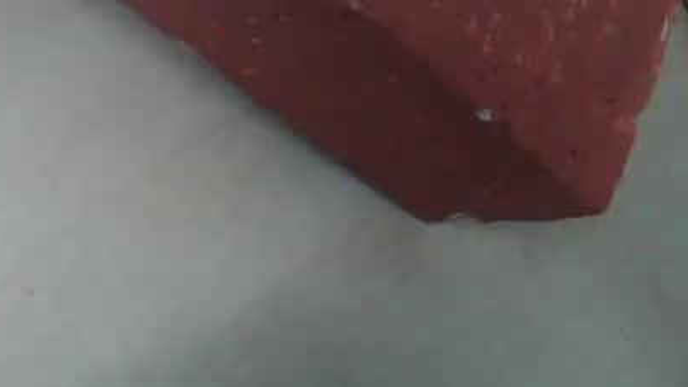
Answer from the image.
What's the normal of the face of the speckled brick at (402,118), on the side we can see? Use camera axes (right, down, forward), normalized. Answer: [-0.34, 0.86, -0.38]
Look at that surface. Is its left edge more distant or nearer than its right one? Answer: more distant
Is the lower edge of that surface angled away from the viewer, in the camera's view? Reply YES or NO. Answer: YES
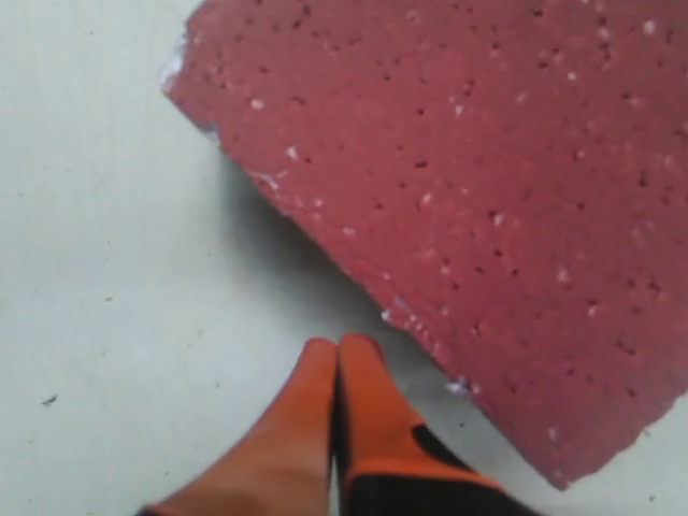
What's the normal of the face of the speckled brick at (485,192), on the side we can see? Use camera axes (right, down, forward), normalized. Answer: [-0.06, 0.16, -0.99]
